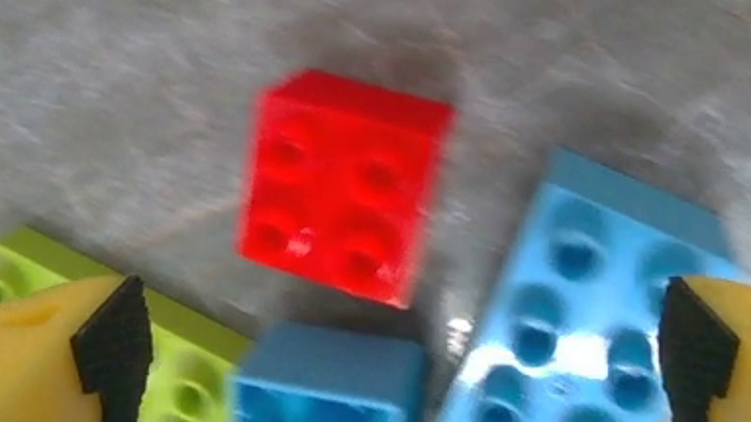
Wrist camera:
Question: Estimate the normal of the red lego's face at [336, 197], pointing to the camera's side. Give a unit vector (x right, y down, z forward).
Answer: [-0.24, 0.38, -0.89]

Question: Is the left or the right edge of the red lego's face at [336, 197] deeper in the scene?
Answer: Left.

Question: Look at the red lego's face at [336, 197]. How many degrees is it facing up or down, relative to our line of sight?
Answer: Down by 23 deg.

